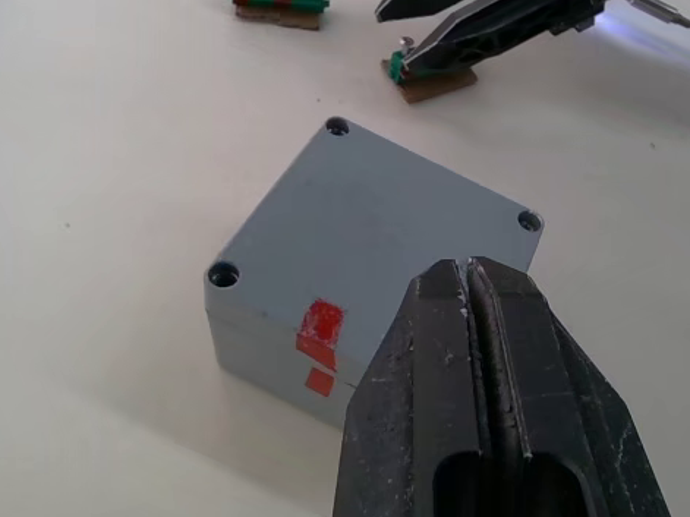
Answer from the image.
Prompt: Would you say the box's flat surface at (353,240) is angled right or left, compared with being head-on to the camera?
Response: Right

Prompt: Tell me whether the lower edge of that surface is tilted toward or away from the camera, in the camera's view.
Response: Toward the camera

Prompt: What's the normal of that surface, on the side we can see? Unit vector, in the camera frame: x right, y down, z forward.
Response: [0.13, -0.52, -0.84]

